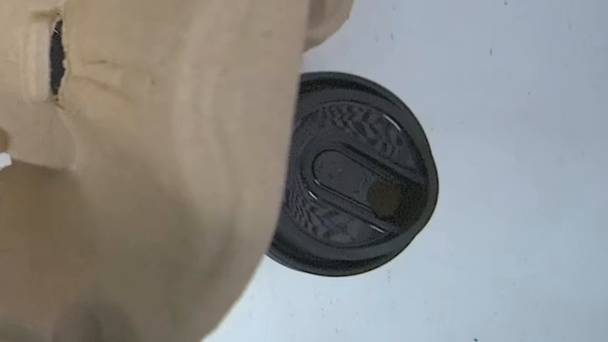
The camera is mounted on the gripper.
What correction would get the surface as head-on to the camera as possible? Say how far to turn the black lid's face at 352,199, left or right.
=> Turn it left by 36°.
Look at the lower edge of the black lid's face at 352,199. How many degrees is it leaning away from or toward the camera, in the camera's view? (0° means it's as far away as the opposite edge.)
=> Away from the camera by 4°.
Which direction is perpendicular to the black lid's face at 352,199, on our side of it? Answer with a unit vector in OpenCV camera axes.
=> [0.54, 0.02, -0.84]
